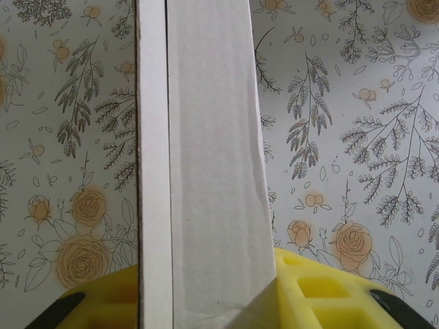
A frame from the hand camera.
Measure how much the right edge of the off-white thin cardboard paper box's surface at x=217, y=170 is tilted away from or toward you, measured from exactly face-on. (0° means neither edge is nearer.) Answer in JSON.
{"direction": "away", "degrees": 13}

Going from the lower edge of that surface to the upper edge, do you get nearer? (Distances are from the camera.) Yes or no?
No.

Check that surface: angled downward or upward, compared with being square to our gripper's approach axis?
Up.

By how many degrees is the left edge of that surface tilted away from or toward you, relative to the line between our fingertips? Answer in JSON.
{"direction": "toward", "degrees": 14}

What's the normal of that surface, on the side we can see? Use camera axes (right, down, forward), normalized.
[0.22, -0.21, -0.95]

